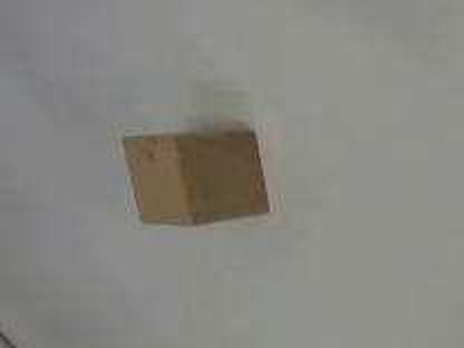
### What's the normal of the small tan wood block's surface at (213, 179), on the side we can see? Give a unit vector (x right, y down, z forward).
x=0.55, y=-0.01, z=-0.84

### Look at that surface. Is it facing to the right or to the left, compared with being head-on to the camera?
Right

